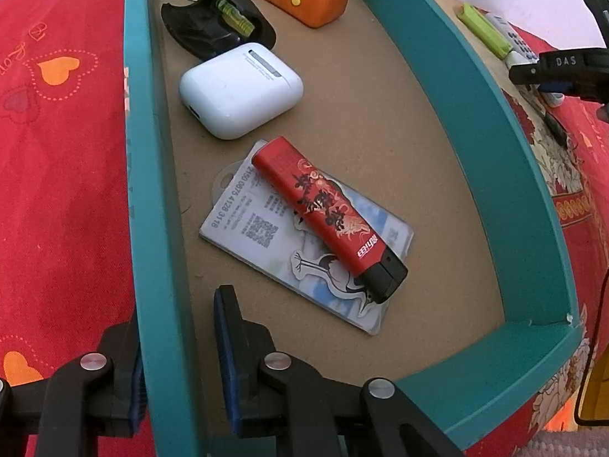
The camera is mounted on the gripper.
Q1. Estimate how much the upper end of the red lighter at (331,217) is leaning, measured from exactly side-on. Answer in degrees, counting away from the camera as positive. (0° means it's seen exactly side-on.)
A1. 2

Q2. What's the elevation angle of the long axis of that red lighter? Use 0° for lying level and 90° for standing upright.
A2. 0°.

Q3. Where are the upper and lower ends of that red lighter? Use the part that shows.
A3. (263,146) and (396,291)

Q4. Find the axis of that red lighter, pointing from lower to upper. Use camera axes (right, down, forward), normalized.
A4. [-0.68, -0.73, 0.06]

